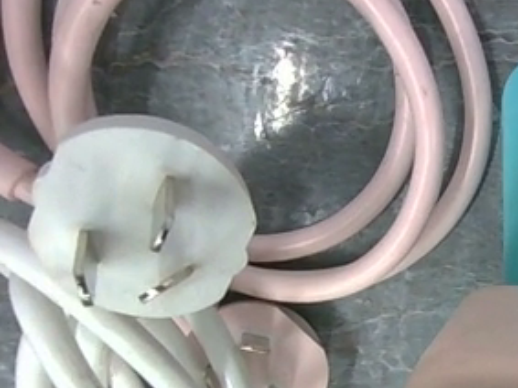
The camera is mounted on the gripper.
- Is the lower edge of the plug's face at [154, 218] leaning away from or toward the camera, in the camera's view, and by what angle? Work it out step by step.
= Normal (right, down, forward): [-0.01, 0.29, -0.96]
Result: 19 degrees away.
